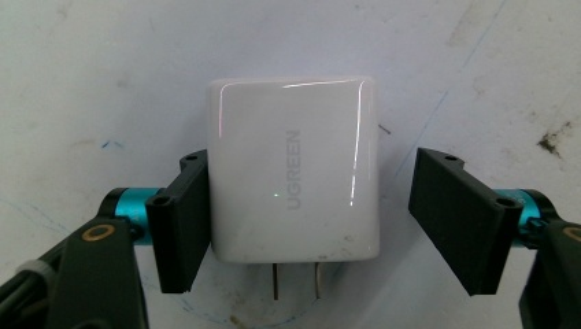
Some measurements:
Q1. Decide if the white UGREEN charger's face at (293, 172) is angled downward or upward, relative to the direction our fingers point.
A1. Up

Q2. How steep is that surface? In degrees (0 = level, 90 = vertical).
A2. 2°

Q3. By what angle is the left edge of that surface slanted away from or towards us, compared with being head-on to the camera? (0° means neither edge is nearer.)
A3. 1° away

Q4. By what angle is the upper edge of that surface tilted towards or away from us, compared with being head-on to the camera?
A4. 3° towards

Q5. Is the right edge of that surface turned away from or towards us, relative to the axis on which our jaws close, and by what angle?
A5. 2° towards

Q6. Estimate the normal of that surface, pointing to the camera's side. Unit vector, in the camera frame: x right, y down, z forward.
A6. x=-0.03, y=0.03, z=-1.00

